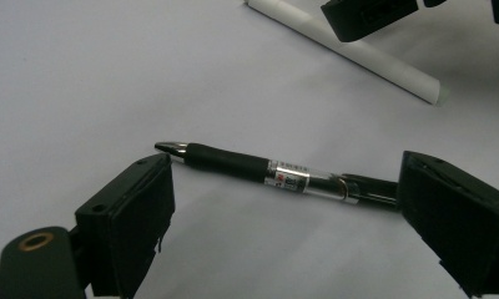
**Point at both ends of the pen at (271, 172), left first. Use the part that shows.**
(154, 147) and (396, 199)

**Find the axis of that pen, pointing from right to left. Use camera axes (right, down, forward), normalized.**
[-0.98, -0.21, 0.05]

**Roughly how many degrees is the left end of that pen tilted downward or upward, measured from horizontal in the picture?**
12 deg up.

